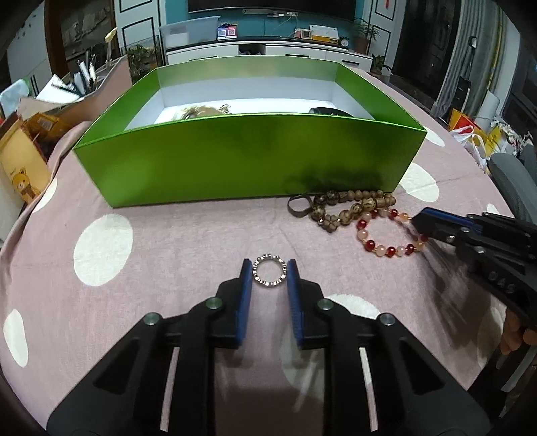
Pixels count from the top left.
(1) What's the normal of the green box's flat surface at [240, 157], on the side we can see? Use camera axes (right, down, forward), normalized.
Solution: (0.10, 0.82, -0.56)
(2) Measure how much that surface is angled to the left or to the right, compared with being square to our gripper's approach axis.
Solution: right by 7 degrees
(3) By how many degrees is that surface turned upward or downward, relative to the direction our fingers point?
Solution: down by 39 degrees
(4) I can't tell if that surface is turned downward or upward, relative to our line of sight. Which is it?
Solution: down
